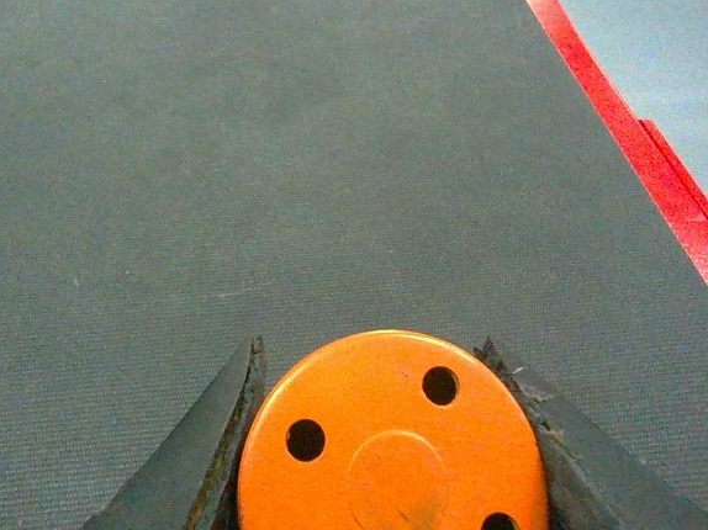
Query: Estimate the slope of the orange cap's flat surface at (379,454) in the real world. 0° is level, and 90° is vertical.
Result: 4 degrees.
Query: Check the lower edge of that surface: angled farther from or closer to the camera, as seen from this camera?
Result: Closer to the camera.
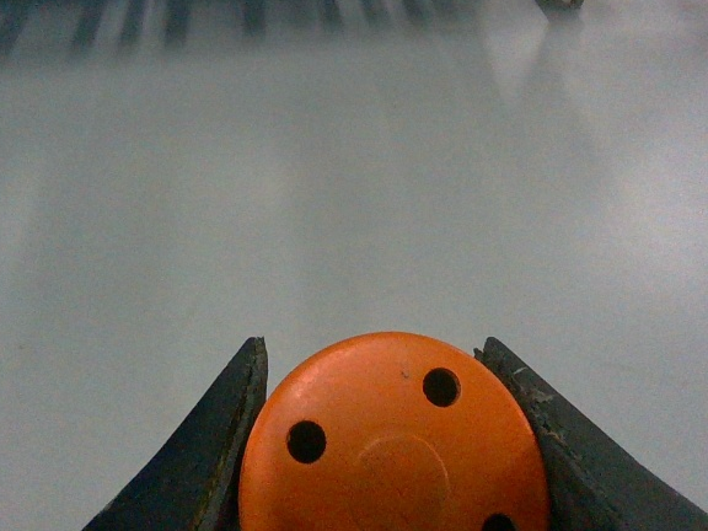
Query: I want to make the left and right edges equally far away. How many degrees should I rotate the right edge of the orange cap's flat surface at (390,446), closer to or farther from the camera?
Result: Turn it 5 degrees closer to the camera.
